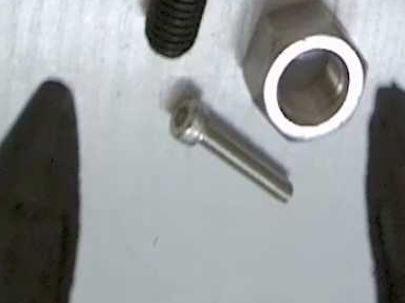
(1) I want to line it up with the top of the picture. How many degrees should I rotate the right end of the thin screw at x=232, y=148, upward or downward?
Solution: turn it 35 degrees upward
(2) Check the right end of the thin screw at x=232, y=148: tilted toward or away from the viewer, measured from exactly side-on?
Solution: away from the viewer
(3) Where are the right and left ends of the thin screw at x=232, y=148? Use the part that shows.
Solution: x=293, y=191 and x=174, y=108
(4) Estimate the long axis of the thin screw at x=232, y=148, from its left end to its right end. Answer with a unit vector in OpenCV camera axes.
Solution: (0.71, 0.40, 0.58)
